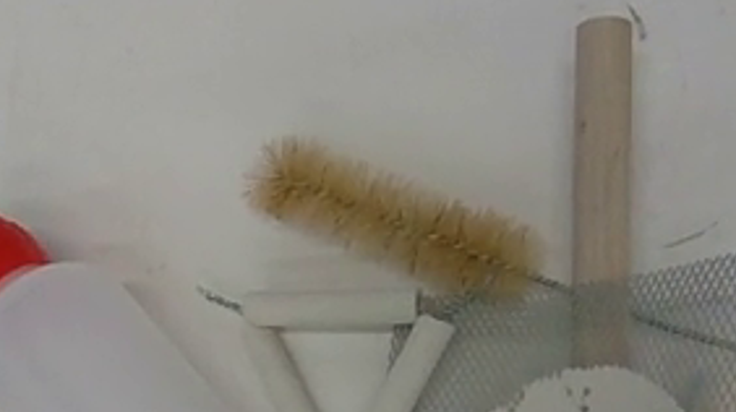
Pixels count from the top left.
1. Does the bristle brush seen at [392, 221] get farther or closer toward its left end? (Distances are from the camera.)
Farther.
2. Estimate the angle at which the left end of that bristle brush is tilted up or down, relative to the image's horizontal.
Up by 22°.
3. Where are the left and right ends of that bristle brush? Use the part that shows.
[257, 165] and [533, 279]
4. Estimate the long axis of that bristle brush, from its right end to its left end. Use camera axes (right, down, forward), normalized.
[-0.85, -0.36, 0.39]
